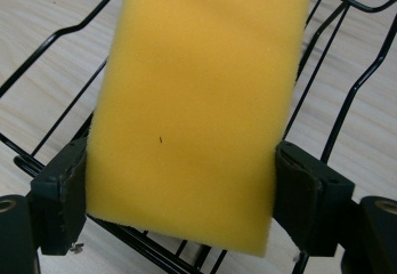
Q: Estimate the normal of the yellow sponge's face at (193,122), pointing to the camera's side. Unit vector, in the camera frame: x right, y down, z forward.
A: x=0.17, y=-0.01, z=-0.99
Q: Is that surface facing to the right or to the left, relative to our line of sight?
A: right
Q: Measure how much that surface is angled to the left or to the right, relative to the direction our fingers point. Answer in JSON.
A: {"direction": "left", "degrees": 1}
